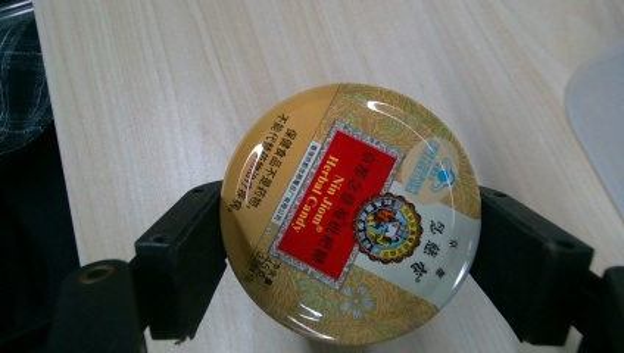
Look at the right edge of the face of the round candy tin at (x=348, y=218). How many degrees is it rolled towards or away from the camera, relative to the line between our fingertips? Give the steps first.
Normal (right, down, forward): [-0.05, -0.08, -1.00]
Line between the fingertips: [1.00, 0.01, 0.01]
Result: Towards by 3 degrees.
